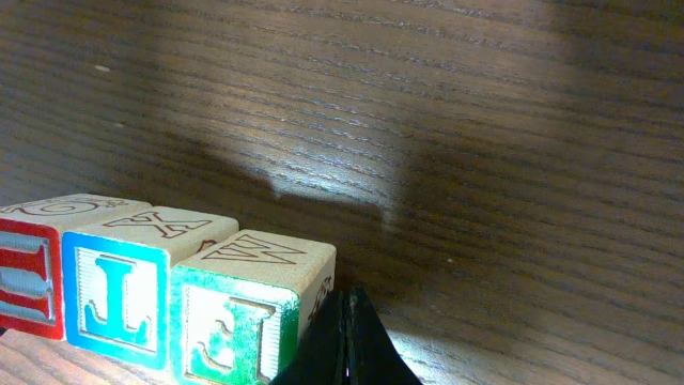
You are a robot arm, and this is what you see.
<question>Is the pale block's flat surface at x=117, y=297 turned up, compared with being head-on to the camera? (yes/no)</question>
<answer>no</answer>
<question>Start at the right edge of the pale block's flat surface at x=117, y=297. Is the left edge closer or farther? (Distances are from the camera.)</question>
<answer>farther</answer>
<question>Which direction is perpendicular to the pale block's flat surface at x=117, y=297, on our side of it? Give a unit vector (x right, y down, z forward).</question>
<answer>(-0.19, 0.13, -0.97)</answer>
